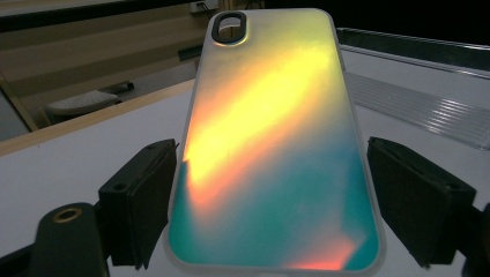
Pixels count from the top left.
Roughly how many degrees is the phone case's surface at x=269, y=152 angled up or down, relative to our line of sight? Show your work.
Normal (right, down, forward): x=-0.06, y=-0.53, z=-0.85
Result: 29 degrees up.

